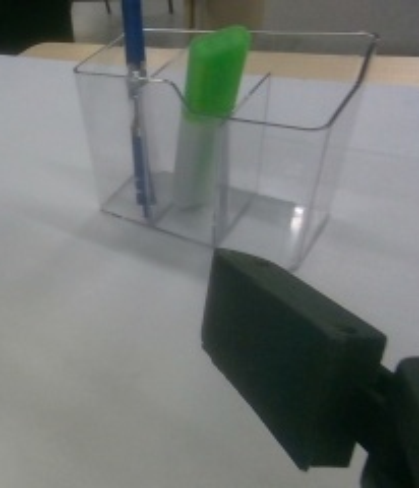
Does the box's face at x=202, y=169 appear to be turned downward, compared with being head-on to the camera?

yes

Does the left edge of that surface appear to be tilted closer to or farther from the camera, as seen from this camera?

farther

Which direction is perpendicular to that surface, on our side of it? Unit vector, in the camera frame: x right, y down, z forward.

(-0.43, 0.64, -0.64)

